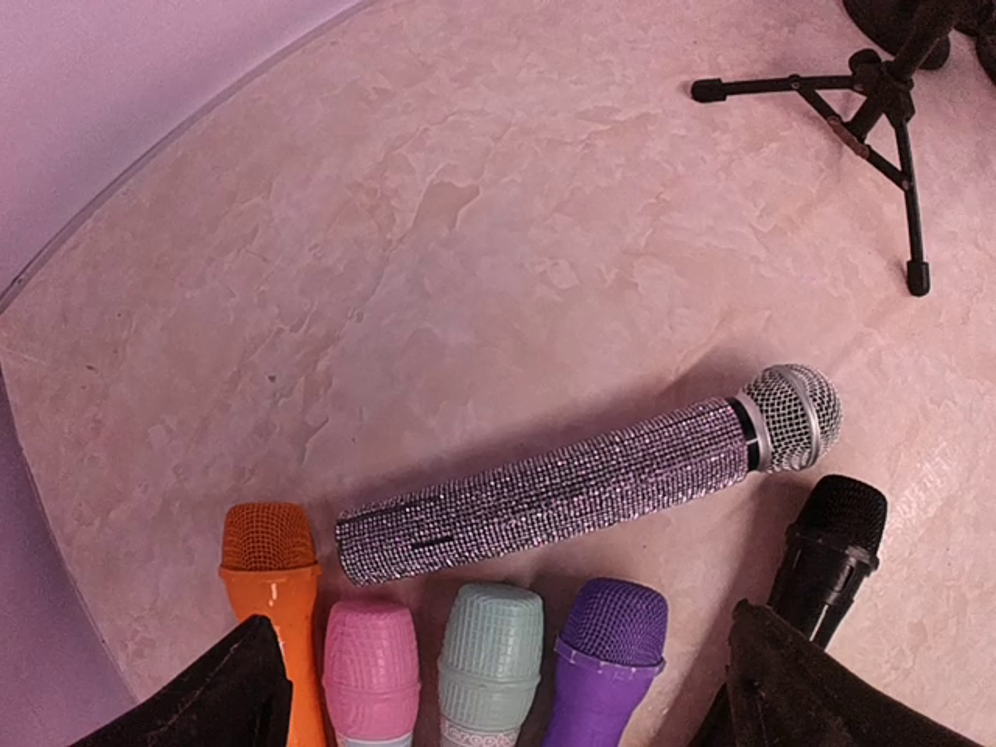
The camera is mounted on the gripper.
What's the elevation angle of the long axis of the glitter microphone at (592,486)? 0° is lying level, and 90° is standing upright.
2 deg
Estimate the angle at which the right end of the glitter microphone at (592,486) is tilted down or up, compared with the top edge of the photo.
up by 18 deg
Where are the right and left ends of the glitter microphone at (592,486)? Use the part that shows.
(837,398) and (340,556)
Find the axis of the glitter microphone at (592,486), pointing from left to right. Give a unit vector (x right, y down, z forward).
x=0.96, y=-0.29, z=-0.03
